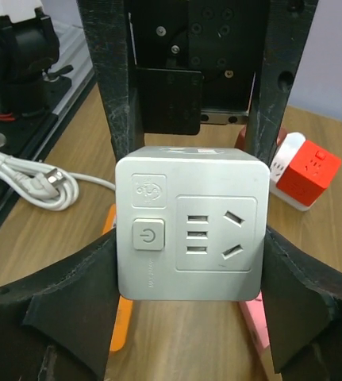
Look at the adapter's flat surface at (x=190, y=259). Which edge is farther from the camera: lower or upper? lower
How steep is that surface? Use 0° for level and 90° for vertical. 50 deg
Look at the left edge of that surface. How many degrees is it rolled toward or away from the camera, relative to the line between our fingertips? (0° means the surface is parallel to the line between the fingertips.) 3 deg toward
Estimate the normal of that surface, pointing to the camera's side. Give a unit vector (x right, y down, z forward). [-0.06, 0.16, -0.99]
